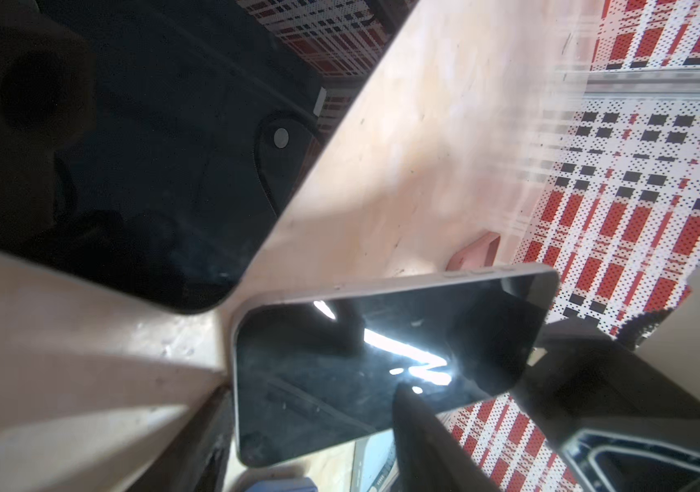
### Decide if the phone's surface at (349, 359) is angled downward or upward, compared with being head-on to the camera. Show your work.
Normal (right, down, forward): x=0.44, y=0.39, z=-0.81
Result: down

